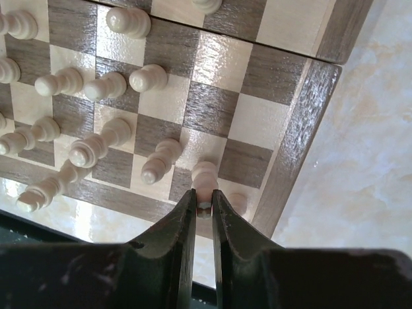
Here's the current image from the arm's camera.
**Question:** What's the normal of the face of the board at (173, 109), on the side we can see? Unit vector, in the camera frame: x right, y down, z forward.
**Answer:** x=-0.17, y=0.39, z=-0.91

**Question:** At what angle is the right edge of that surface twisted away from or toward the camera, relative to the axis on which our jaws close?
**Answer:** Toward the camera by 9°.

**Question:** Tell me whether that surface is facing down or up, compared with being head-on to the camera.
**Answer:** Down.

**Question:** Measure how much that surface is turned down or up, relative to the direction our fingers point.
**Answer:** Up by 25°.

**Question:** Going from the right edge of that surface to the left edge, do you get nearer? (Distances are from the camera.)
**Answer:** No.

